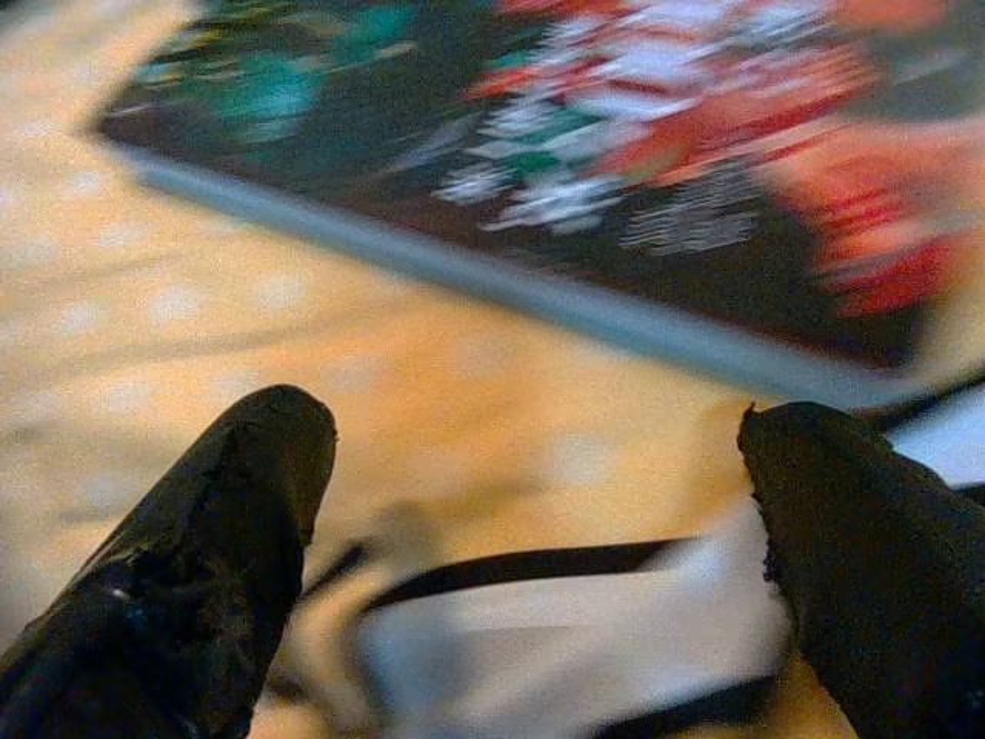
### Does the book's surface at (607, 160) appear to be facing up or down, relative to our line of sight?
up

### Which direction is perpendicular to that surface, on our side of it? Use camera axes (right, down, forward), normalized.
[-0.25, -0.37, -0.89]

